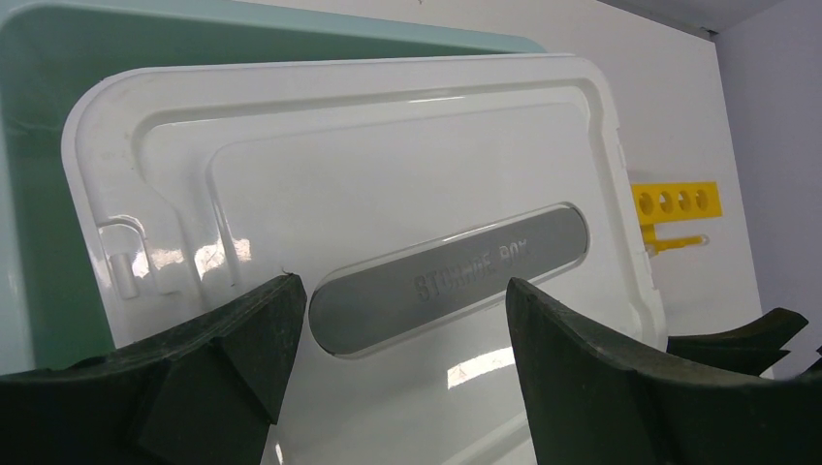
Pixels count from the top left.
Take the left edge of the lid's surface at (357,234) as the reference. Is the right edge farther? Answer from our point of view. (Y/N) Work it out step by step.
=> Normal (right, down, forward): [0.46, -0.13, -0.88]
Result: Y
